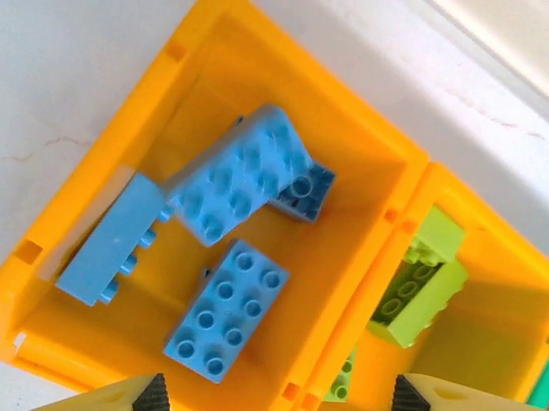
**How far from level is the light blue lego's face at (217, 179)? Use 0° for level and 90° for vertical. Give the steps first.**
Normal (right, down, forward): (0.31, 0.11, -0.94)
Up: (0.31, -0.06, -0.95)
Result: 10°

